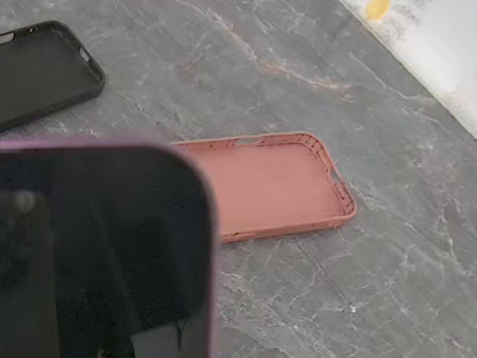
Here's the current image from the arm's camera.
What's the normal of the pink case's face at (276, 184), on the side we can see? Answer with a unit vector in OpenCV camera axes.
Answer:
x=0.42, y=-0.64, z=-0.65
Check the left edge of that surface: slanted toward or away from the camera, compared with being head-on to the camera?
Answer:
toward
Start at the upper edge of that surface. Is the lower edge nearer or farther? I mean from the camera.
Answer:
nearer
